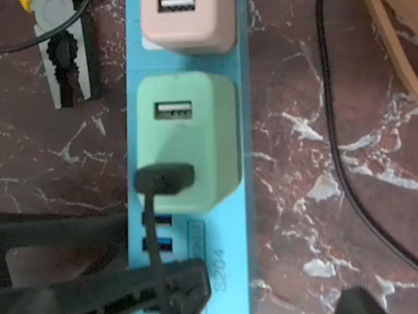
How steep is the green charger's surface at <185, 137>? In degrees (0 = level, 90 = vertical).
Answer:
3 degrees
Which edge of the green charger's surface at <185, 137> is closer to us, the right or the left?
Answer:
right
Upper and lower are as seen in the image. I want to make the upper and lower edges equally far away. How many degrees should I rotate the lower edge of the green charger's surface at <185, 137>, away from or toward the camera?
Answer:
turn it 7 degrees toward the camera
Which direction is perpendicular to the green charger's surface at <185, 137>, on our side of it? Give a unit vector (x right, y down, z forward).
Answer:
x=-0.18, y=0.15, z=-0.97
